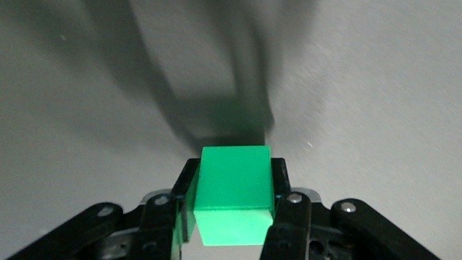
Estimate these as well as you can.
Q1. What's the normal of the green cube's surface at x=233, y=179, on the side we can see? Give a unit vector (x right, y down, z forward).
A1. [-0.03, -0.66, -0.75]

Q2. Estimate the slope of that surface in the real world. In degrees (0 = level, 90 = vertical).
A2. 89 degrees.

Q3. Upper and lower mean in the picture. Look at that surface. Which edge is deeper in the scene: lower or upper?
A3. Upper.

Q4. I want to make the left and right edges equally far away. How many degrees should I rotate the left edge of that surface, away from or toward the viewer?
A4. Turn it 2 degrees toward the viewer.

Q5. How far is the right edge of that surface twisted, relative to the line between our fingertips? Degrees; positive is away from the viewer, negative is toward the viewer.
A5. 2

